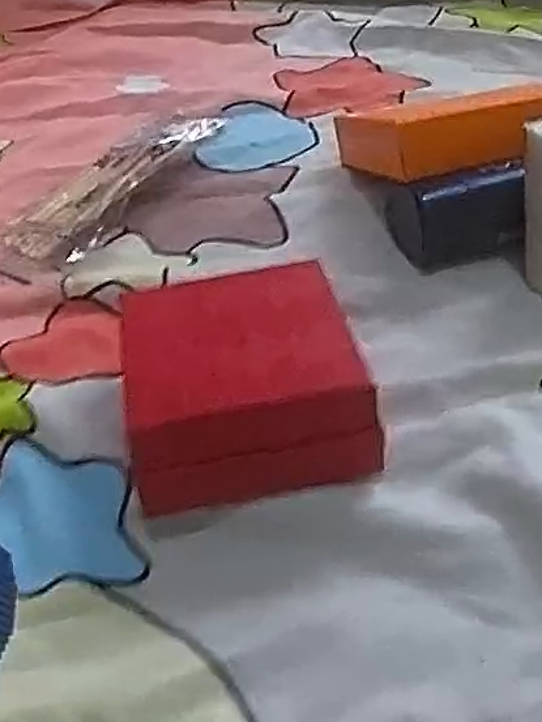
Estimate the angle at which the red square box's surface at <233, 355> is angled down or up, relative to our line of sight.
Up by 50 deg
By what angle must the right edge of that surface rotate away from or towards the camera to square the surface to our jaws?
Turn it away from the camera by 4 deg
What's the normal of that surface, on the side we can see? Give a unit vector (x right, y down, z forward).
x=-0.09, y=-0.76, z=-0.64
